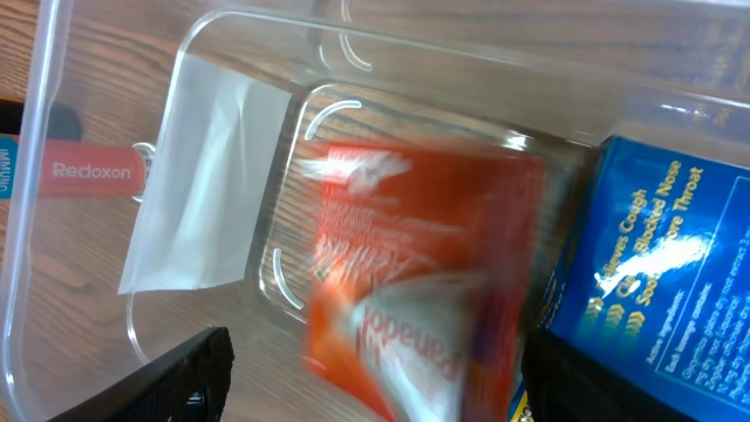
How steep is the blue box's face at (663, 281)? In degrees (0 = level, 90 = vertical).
4°
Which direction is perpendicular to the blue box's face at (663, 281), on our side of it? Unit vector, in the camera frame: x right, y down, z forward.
x=-0.37, y=-0.02, z=-0.93
